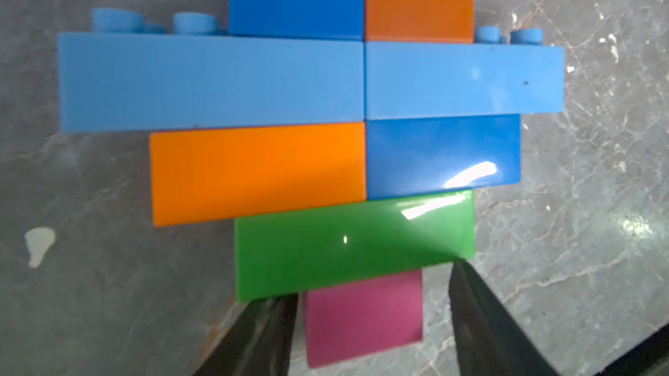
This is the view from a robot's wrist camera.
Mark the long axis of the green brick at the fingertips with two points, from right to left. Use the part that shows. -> x=479, y=219 and x=234, y=267
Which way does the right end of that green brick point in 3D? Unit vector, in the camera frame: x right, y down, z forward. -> (0.99, -0.12, 0.12)
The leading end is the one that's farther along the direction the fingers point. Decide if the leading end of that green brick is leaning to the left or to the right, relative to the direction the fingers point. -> right
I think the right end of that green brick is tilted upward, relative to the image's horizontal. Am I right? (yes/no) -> yes
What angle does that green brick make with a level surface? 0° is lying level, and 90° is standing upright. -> 1 degree
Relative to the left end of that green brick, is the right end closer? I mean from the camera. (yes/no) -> no
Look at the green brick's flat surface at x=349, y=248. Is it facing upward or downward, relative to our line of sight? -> down
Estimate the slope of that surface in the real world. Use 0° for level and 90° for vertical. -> 1 degree
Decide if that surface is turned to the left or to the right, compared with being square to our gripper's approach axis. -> right
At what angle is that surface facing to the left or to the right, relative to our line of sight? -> 13 degrees right
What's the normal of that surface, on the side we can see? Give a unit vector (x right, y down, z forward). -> (0.15, 0.29, -0.94)
